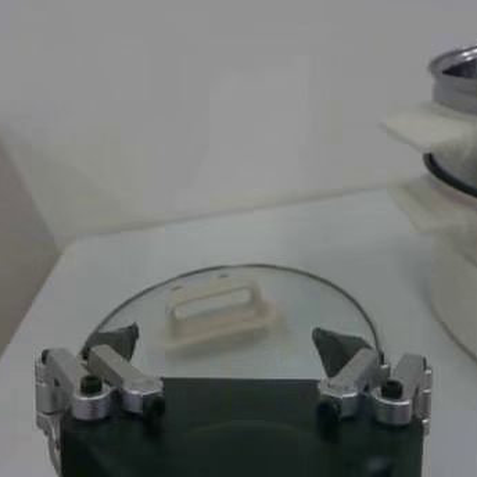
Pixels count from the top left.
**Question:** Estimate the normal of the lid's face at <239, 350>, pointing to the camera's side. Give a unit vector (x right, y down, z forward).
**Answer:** [-0.13, -0.87, -0.48]

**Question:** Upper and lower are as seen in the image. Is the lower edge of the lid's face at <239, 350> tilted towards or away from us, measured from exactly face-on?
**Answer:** Towards.

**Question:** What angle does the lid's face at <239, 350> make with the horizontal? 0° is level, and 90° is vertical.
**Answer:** 1°.

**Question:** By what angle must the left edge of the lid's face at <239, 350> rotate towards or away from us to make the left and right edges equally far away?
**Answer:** Turn it towards us by 11°.

